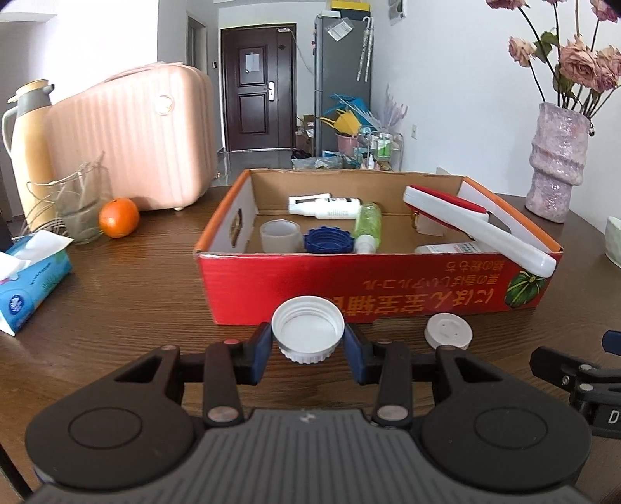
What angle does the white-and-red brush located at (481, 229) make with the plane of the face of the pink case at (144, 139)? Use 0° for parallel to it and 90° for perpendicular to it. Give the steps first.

Ends: right (553, 273); left (404, 191)
Axis, left to right (right, down, forward): [0.17, 0.39, -0.90]
Other normal: [0.11, 0.53, -0.84]
Result: 80°

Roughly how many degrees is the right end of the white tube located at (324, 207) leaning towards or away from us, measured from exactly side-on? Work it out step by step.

Ends: right (360, 210); left (287, 205)
Axis, left to right (right, down, forward): [0.99, 0.08, -0.10]
Result: 4° towards

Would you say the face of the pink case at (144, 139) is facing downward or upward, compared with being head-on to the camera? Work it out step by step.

Normal (right, down, forward): [0.11, 0.53, -0.84]
Result: Down

